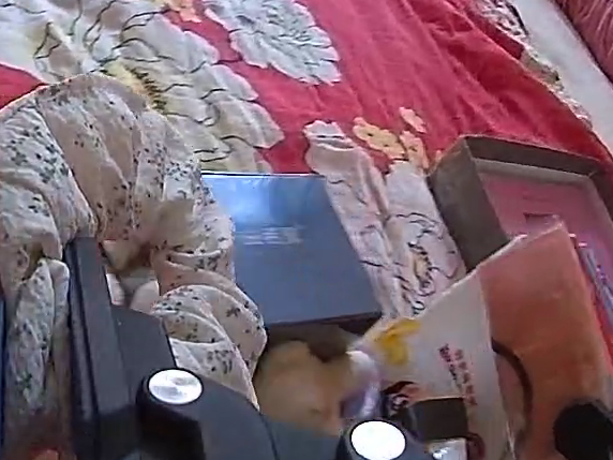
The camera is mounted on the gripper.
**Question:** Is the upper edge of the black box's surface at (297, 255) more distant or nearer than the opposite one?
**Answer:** More distant.

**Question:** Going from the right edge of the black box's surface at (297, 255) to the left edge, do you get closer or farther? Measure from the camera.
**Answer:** Closer.

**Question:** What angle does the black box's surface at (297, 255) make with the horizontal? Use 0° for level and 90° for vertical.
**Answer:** 8°.

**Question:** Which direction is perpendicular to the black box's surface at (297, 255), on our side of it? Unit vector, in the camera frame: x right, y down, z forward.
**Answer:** [0.45, -0.61, -0.65]

